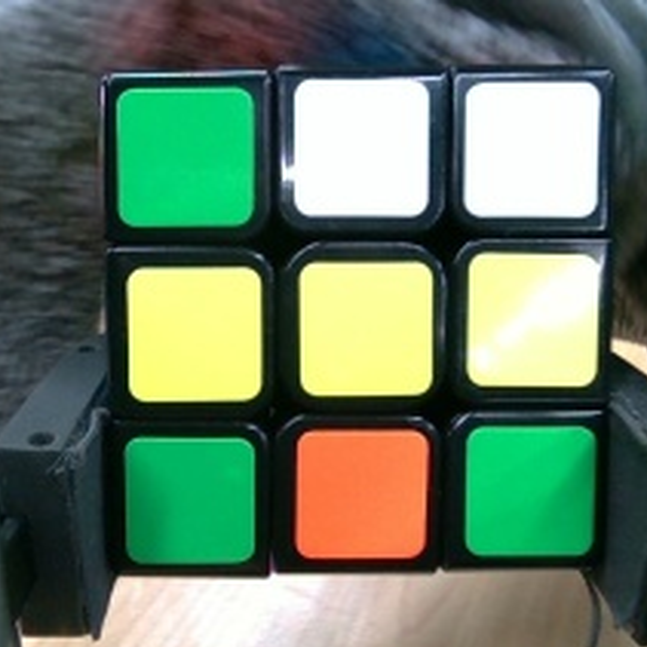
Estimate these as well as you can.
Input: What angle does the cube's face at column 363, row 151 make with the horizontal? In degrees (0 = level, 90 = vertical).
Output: 62°.
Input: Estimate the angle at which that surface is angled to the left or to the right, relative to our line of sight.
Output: 7° to the right.
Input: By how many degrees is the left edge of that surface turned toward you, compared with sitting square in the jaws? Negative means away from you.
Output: -1
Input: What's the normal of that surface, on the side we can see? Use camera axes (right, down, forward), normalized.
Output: x=0.07, y=0.12, z=-0.99
